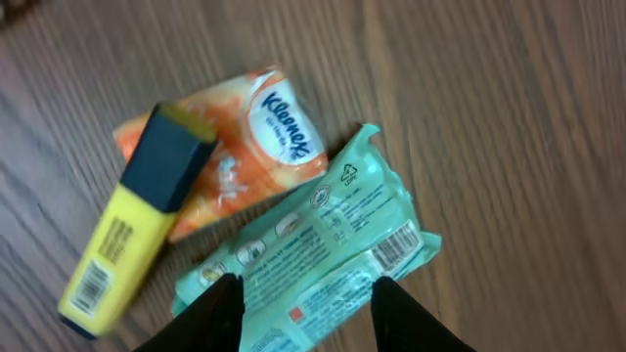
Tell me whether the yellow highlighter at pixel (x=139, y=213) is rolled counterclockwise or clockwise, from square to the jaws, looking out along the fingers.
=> clockwise
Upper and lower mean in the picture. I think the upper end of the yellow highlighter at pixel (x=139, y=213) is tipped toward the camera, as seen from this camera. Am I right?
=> yes
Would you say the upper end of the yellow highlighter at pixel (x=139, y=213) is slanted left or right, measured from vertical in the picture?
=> right
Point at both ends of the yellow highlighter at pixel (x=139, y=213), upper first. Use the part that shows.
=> (x=191, y=113) and (x=76, y=336)
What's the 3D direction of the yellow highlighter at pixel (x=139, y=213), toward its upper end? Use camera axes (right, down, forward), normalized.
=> x=0.56, y=-0.77, z=-0.32
